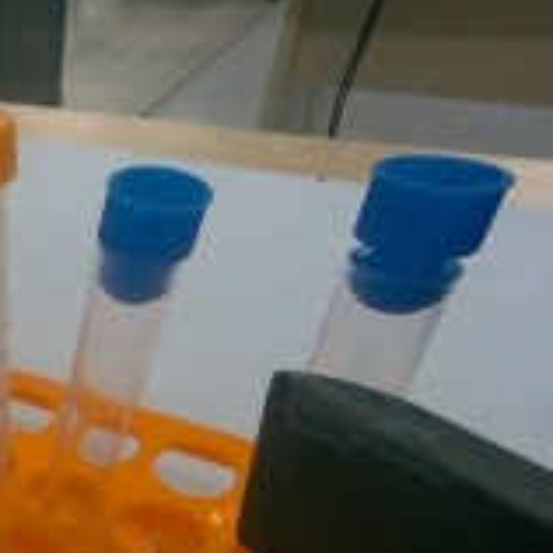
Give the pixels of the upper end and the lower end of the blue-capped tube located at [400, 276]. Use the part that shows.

[453, 157] and [353, 383]

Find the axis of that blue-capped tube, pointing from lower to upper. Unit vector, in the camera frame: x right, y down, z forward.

[0.20, -0.84, -0.51]

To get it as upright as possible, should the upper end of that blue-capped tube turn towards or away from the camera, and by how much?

Turn it 1 degree away from the camera

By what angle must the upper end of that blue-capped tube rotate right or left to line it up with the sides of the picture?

Turn it 24 degrees left

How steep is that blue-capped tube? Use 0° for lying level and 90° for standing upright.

89 degrees

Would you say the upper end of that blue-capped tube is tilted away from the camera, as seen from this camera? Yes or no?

No

